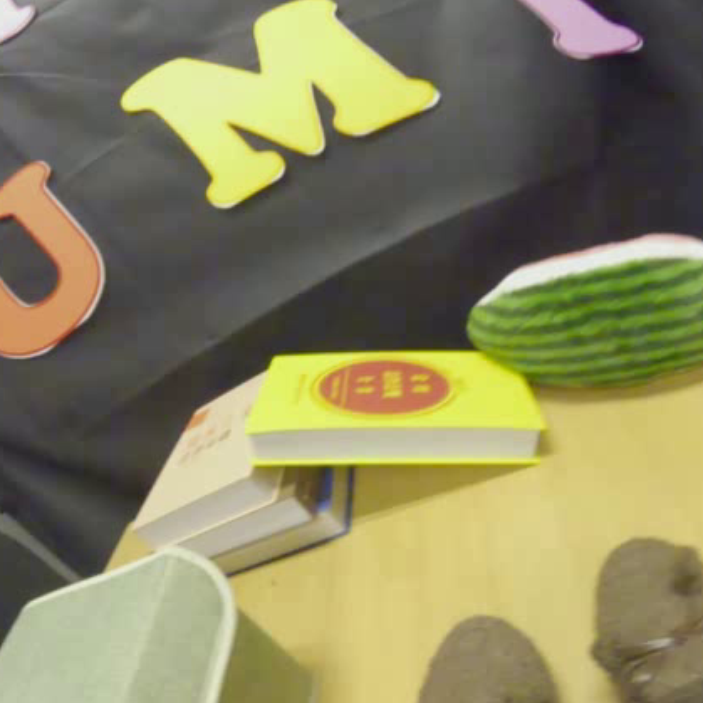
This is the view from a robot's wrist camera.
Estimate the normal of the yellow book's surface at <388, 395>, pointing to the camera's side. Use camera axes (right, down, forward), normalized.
x=-0.07, y=-0.93, z=-0.37
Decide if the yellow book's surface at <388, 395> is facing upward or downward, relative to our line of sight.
upward
